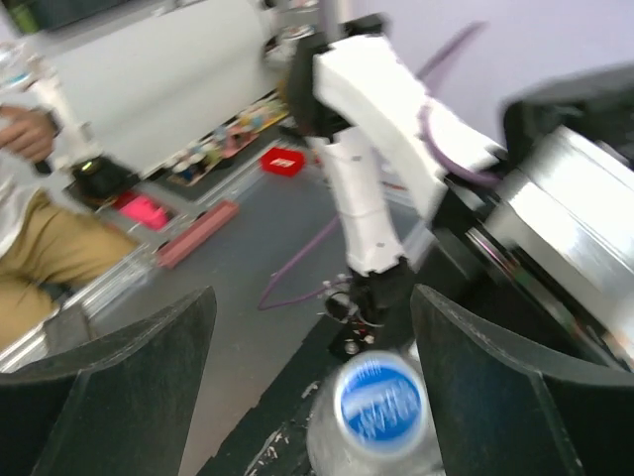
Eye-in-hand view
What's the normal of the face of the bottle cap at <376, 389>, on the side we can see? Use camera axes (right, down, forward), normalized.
(-0.01, -0.53, -0.85)
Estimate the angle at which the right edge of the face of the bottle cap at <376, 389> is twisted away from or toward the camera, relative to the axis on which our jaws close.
toward by 1 deg
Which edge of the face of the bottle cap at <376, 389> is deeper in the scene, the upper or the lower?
upper
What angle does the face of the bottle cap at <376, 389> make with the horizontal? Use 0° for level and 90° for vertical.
15 deg
